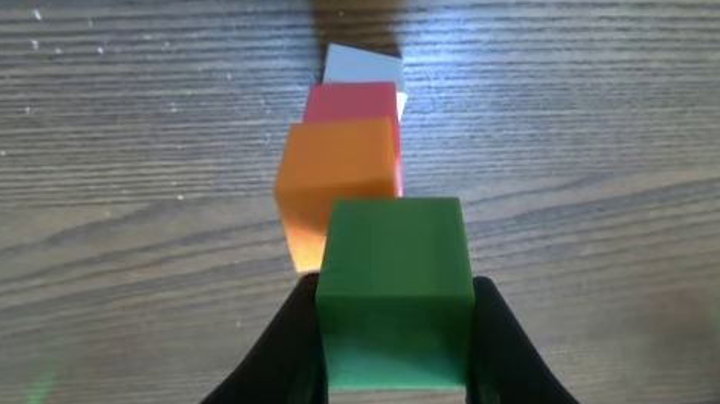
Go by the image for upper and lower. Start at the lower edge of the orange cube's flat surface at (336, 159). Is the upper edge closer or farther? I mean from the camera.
Farther.

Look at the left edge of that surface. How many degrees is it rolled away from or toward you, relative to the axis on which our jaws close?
Away from me by 6 deg.

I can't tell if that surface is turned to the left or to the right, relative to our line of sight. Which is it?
To the left.

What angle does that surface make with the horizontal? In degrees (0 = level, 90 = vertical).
84 deg.

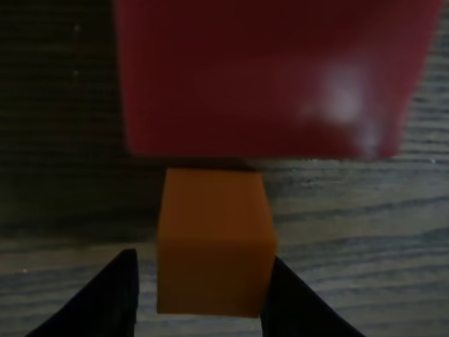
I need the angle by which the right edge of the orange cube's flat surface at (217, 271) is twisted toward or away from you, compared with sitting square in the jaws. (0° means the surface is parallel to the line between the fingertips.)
Away from me by 3 deg.

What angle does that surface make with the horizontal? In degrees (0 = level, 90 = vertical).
6 deg.

